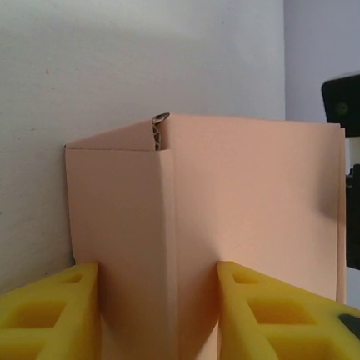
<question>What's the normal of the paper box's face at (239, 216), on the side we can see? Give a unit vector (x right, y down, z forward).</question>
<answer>(0.75, 0.06, -0.66)</answer>
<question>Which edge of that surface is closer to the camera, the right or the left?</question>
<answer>the left edge</answer>
